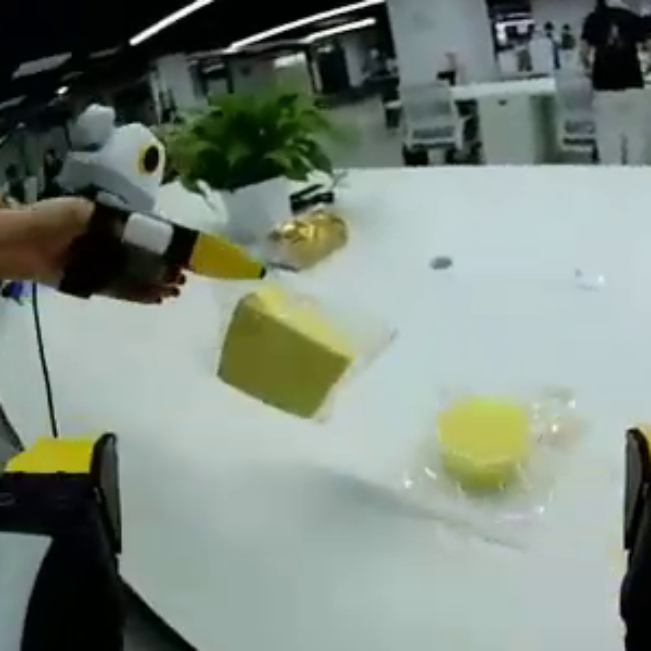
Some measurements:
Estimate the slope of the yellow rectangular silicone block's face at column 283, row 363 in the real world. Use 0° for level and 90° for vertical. 82°.
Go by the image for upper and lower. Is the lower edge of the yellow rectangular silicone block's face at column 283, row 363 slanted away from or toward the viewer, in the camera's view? Away.
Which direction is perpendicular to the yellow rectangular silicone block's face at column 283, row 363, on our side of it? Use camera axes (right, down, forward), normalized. (-0.19, 0.42, -0.89)
